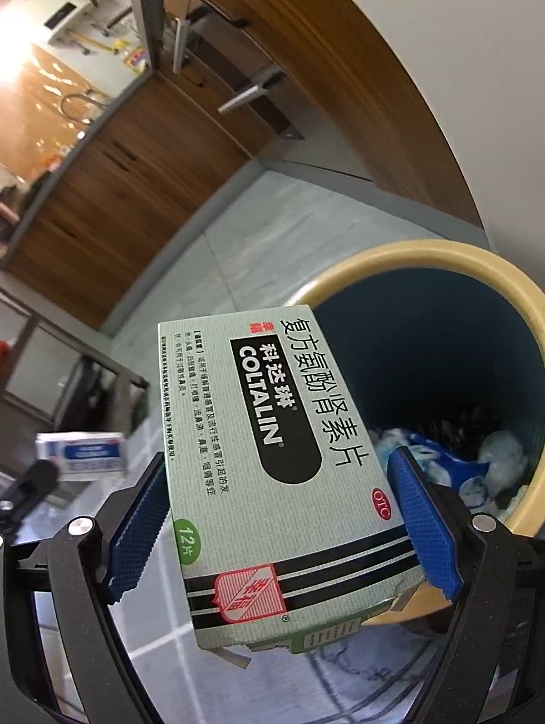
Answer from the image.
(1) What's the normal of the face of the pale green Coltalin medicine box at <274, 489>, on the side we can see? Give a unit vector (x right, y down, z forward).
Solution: x=0.09, y=-0.66, z=-0.75
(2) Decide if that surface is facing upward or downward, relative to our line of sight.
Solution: Upward
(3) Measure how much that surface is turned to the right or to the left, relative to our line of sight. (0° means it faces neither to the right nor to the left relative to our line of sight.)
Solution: To the right by 6°
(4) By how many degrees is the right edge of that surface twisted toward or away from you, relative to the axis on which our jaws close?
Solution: Away from me by 7°
